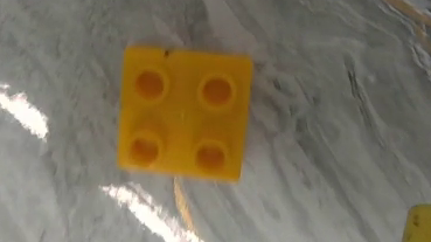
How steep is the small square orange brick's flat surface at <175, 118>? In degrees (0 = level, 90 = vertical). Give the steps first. Normal (right, down, forward): (-0.03, 0.28, -0.96)
Up: (-0.03, 0.28, -0.96)
Result: 0 degrees
